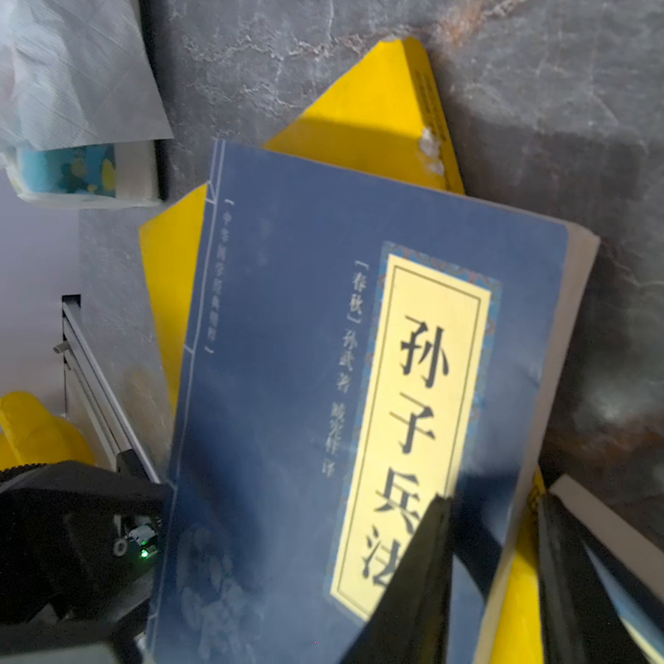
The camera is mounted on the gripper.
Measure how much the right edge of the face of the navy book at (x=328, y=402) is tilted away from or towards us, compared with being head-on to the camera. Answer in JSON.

{"direction": "towards", "degrees": 50}

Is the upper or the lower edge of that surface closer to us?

the upper edge

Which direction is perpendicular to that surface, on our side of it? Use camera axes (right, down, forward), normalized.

x=-0.75, y=0.10, z=-0.65

